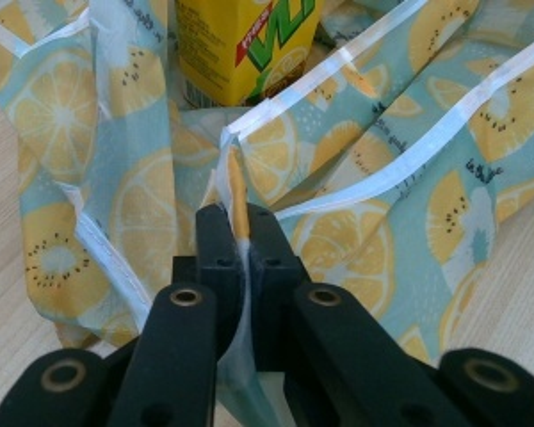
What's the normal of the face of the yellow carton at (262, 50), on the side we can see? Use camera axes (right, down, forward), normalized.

(0.72, 0.66, -0.22)

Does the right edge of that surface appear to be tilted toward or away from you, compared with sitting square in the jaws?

Away.

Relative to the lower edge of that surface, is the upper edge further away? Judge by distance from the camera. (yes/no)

No.

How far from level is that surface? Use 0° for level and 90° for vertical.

88°.

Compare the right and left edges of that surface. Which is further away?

Right.

